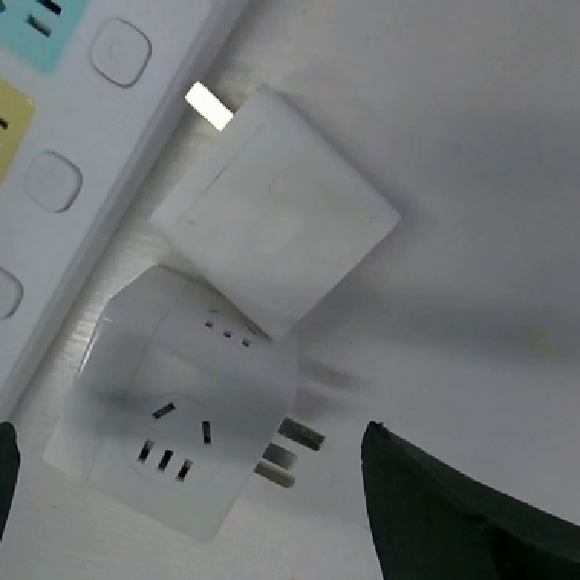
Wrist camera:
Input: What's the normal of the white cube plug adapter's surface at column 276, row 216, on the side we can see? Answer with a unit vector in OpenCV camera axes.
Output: x=-0.01, y=0.22, z=-0.98
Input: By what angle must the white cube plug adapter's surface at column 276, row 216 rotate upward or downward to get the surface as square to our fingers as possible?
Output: Turn it 30° downward.
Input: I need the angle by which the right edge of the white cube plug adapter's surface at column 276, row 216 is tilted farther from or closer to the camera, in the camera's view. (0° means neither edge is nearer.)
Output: 2° closer to the camera.
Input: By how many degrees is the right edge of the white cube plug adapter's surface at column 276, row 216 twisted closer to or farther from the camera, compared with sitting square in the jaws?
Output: 7° closer to the camera.
